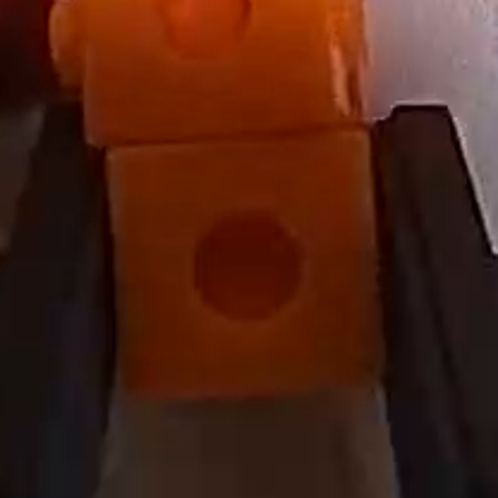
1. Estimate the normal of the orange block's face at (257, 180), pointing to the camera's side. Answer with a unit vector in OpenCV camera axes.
(0.02, 0.15, -0.99)
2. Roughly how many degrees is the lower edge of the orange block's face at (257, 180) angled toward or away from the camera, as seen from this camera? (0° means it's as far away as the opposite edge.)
6 degrees away.
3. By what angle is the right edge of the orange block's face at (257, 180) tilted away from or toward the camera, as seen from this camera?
2 degrees away.
